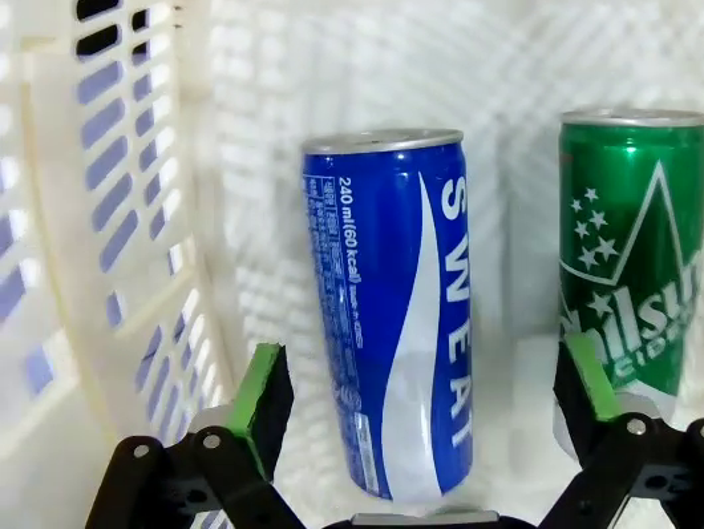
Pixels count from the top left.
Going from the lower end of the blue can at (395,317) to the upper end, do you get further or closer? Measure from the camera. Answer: Closer.
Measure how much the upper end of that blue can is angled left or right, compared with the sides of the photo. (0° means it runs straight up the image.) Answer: Left by 6°.
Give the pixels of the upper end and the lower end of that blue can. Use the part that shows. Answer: (376,130) and (418,504)
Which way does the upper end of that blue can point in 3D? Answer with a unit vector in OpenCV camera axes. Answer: (-0.12, -0.94, -0.31)
